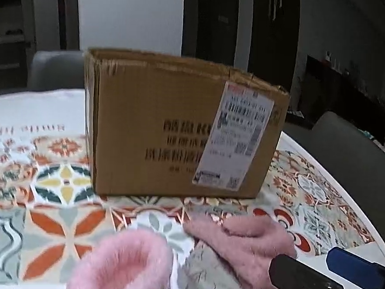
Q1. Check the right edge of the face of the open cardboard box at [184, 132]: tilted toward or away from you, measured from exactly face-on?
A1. away from me

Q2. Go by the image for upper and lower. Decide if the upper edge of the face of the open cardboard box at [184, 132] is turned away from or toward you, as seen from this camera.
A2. toward me

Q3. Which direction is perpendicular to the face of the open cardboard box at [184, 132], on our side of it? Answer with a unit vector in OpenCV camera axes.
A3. (0.37, 0.45, -0.81)

